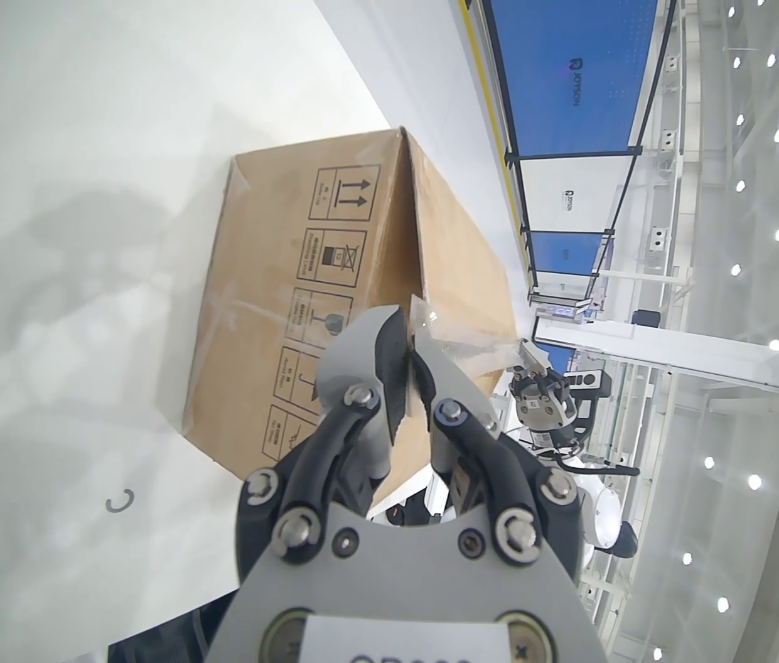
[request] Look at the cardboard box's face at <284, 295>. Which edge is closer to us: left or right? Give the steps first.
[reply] Normal (right, down, forward): [-0.51, -0.07, -0.86]
Result: the right edge
